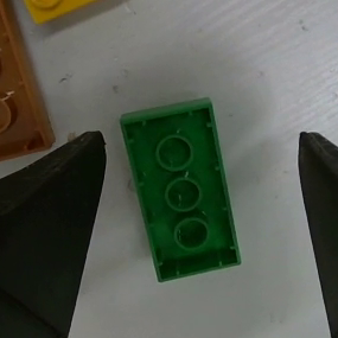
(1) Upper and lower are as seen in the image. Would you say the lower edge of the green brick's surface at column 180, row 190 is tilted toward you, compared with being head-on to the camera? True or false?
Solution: False
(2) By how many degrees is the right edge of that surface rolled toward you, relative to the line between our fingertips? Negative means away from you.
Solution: -6
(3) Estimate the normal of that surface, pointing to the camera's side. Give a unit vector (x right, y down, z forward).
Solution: x=0.00, y=0.41, z=-0.91
